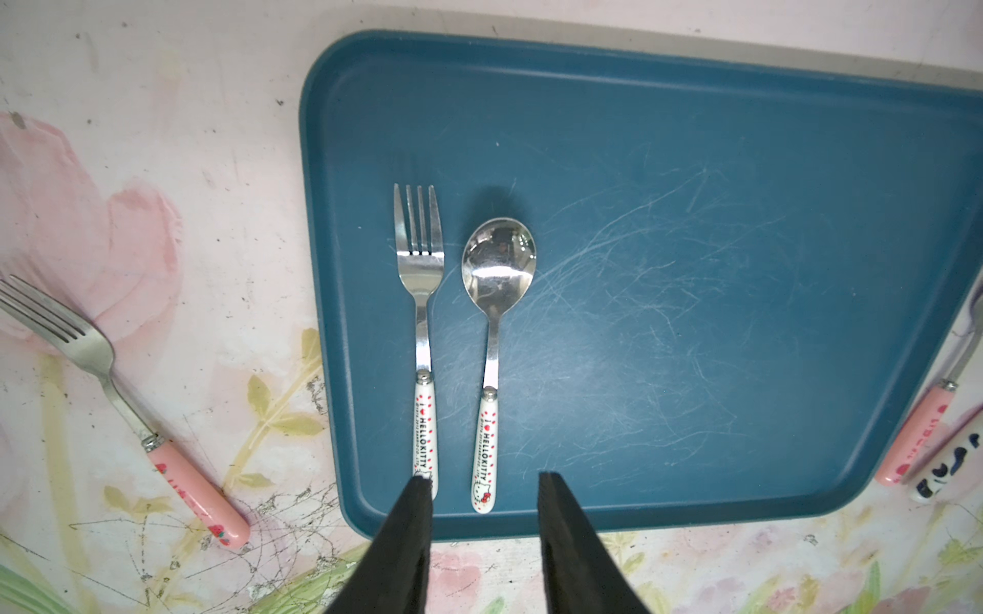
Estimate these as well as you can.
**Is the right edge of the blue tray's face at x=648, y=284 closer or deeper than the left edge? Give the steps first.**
Normal (right, down, forward): x=0.10, y=0.35, z=-0.93
Result: deeper

